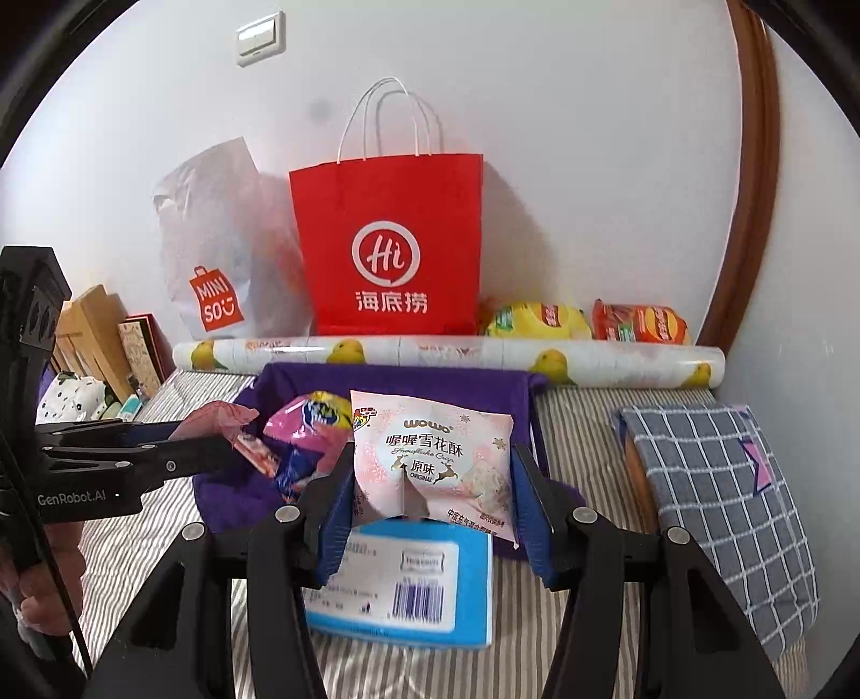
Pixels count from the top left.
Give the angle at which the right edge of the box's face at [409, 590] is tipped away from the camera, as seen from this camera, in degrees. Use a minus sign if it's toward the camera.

-5

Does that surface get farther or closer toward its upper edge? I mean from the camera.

farther

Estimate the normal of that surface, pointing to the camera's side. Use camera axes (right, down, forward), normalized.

[-0.02, -0.82, -0.58]

